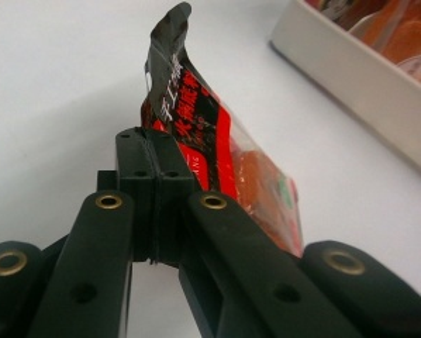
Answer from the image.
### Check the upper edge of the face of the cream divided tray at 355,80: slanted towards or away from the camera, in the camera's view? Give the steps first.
Normal (right, down, forward): (-0.68, 0.49, -0.55)
Result: towards

